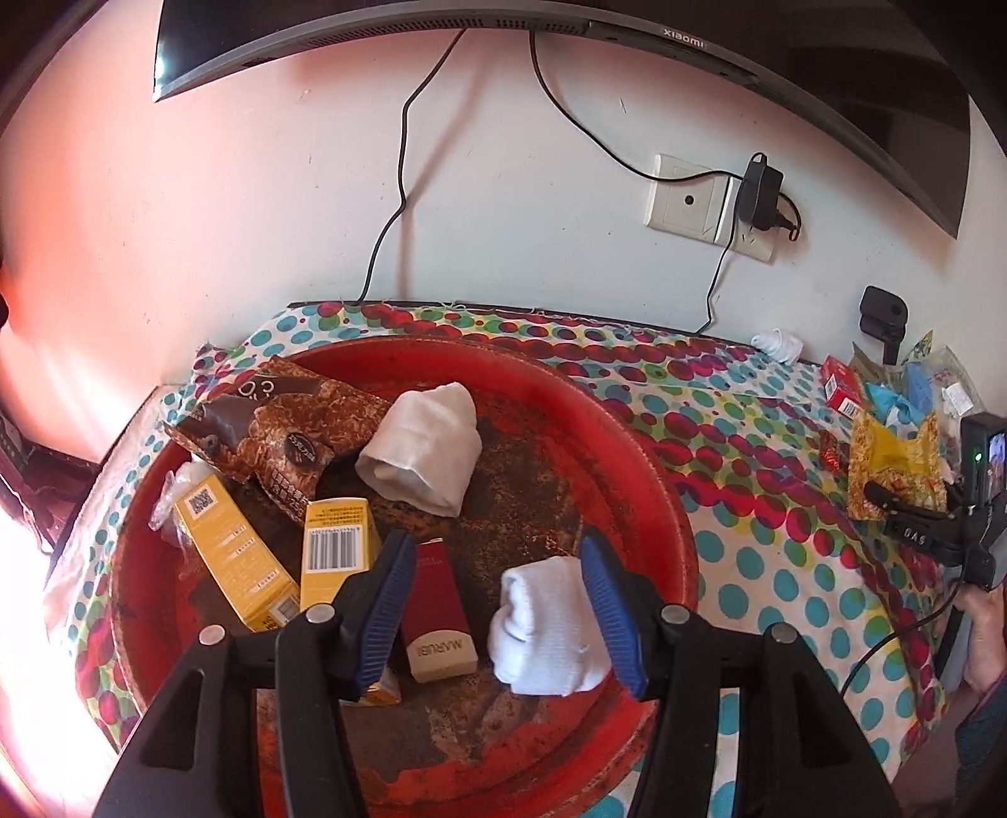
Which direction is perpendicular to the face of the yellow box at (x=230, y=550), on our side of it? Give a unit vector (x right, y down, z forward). [0.08, -0.75, -0.66]
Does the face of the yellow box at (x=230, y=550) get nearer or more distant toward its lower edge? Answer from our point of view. Nearer.
